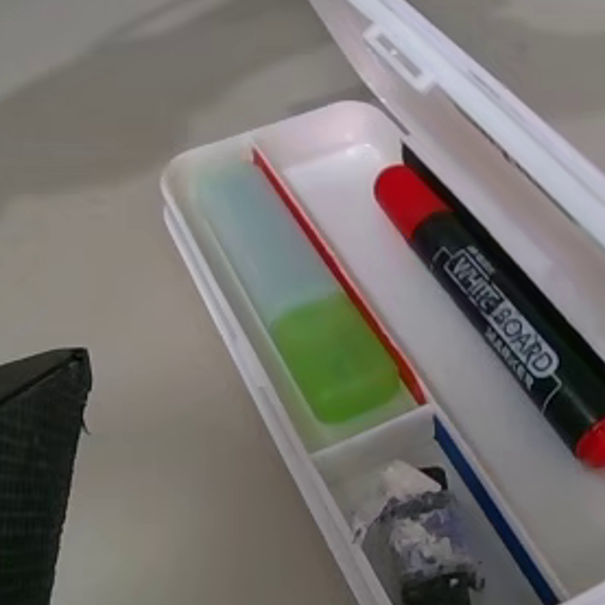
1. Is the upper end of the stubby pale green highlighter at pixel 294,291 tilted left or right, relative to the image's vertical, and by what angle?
31 degrees left
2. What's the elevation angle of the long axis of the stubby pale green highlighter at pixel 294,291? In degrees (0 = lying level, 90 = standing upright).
7 degrees
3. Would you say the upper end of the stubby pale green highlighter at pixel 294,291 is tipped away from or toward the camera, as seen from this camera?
Away from the camera
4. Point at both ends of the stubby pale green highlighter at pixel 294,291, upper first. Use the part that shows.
218,167 and 369,414
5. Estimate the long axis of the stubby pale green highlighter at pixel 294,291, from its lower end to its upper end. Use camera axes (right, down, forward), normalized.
x=-0.35, y=-0.57, z=0.74
